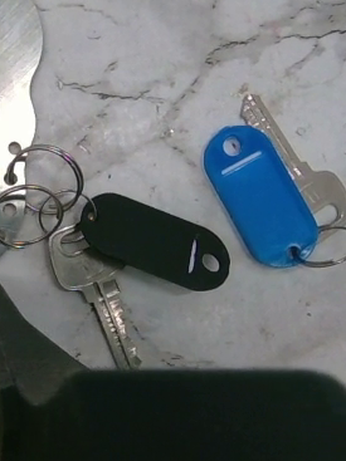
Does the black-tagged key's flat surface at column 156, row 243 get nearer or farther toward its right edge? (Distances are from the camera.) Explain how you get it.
Normal (right, down, forward): [0.42, -0.13, -0.90]
Result: farther
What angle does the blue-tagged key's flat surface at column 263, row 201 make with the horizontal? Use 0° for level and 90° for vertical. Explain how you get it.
Normal (right, down, forward): [0.28, -0.02, -0.96]
Up: [0.41, -0.02, -0.91]
Result: 8°
